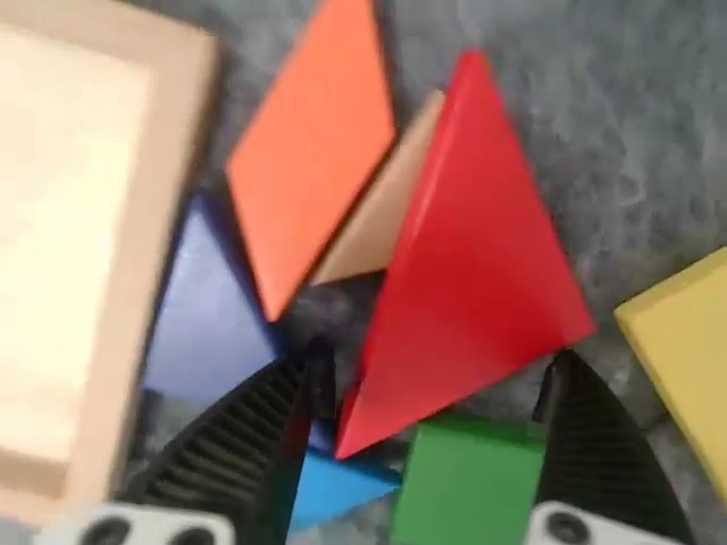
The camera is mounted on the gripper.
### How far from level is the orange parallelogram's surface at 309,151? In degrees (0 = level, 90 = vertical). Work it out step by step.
Normal (right, down, forward): x=-0.02, y=0.28, z=-0.96
Up: x=0.01, y=0.27, z=-0.96
Result: 1°

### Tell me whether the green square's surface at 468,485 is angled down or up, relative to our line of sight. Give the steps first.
Normal (right, down, forward): x=-0.04, y=0.29, z=-0.95
Result: down

